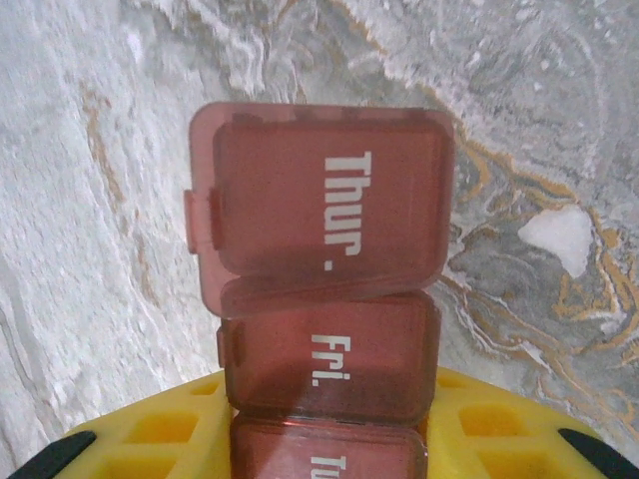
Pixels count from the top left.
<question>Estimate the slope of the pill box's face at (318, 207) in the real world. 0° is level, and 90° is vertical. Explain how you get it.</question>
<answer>Normal (right, down, forward): (-0.12, 0.21, -0.97)
Up: (-0.38, -0.03, -0.92)
Result: 21°</answer>
